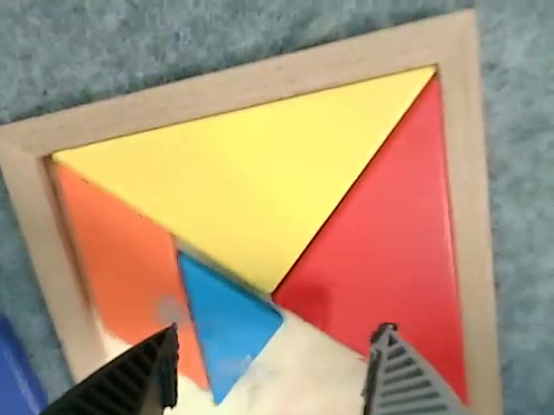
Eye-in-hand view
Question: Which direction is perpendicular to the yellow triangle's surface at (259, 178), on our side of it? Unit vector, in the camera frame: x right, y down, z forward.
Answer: (0.10, 0.18, -0.98)

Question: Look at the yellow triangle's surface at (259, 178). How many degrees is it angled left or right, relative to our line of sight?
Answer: right by 4°

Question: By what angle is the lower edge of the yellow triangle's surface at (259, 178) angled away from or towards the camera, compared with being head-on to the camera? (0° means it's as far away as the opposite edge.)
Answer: away from the camera by 7°

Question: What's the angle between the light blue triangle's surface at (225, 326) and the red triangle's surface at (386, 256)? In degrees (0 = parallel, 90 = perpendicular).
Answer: 3°

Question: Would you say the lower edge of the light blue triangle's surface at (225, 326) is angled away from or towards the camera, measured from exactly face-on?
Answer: away from the camera

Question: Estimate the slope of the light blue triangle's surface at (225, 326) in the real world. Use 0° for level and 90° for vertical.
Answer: 2°

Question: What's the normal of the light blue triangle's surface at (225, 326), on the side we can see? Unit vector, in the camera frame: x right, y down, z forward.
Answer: (0.08, 0.22, -0.97)

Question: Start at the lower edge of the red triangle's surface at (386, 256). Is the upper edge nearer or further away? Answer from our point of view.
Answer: nearer

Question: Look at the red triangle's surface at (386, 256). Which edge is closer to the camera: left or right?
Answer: the left edge

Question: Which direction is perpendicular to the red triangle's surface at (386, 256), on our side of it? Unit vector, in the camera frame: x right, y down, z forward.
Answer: (0.13, 0.19, -0.97)

